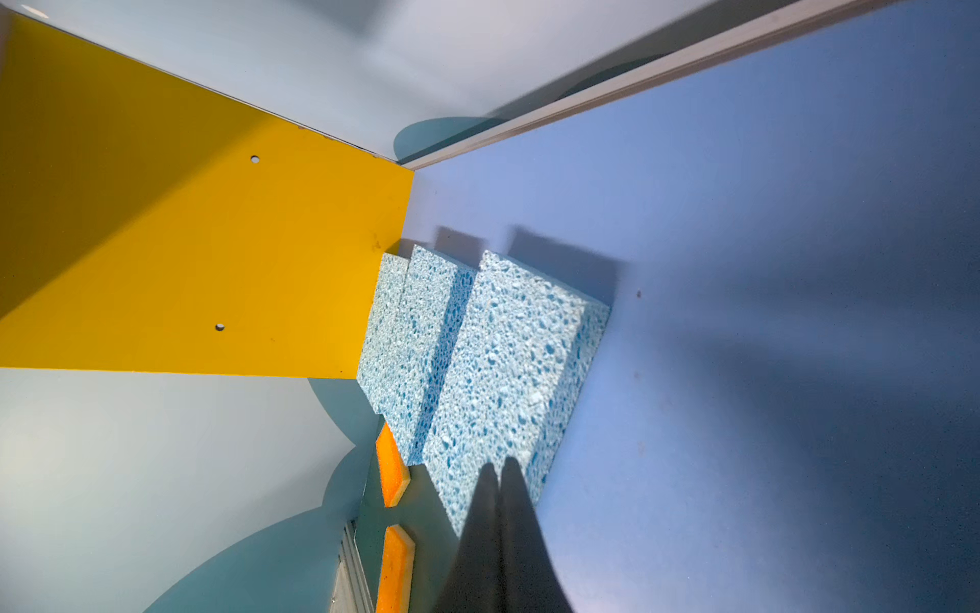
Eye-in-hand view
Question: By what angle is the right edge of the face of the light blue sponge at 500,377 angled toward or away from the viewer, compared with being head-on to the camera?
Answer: Toward by 51 degrees.

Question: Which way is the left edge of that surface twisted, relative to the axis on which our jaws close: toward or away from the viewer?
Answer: Away.

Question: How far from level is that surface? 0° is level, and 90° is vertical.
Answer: 2 degrees.

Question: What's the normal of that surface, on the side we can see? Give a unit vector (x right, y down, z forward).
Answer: [-0.79, -0.10, -0.60]

